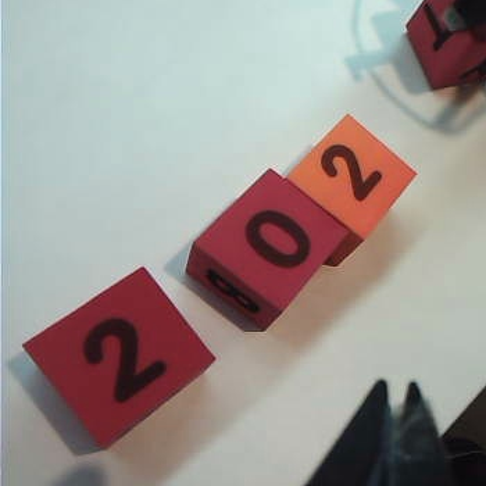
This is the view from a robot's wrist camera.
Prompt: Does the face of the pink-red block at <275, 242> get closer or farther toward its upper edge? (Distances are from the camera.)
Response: Farther.

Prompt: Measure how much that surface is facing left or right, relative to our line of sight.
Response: Right by 9 degrees.

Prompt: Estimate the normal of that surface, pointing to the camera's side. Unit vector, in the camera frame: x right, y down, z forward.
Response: x=0.11, y=-0.31, z=-0.94

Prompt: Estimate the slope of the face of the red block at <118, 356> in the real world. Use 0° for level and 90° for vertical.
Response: 2 degrees.

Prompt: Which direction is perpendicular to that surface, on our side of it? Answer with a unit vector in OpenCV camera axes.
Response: x=0.10, y=-0.26, z=-0.96

